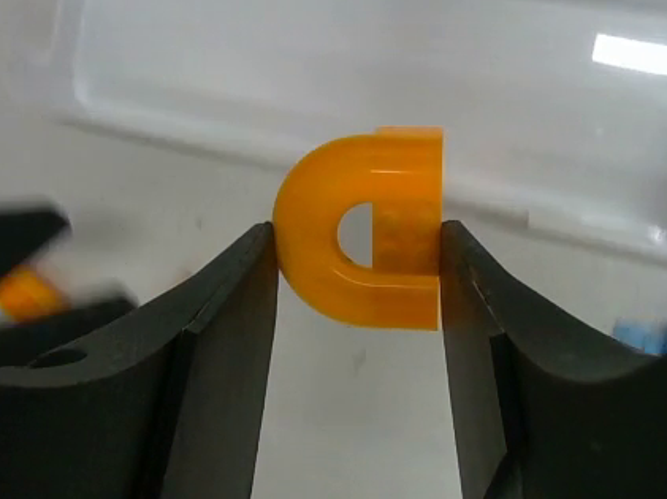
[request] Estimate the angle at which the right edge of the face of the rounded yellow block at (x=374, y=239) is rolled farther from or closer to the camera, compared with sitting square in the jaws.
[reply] 0 degrees
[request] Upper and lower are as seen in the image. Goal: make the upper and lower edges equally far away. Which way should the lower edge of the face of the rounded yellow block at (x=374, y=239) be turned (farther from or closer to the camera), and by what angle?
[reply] turn it 20 degrees closer to the camera
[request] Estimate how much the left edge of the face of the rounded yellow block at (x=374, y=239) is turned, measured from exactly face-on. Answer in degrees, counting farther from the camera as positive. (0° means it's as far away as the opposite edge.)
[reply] 1
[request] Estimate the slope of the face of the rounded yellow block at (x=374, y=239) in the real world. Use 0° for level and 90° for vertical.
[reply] 18 degrees
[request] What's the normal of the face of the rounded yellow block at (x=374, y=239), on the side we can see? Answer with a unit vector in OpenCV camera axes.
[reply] x=-0.08, y=0.35, z=-0.93
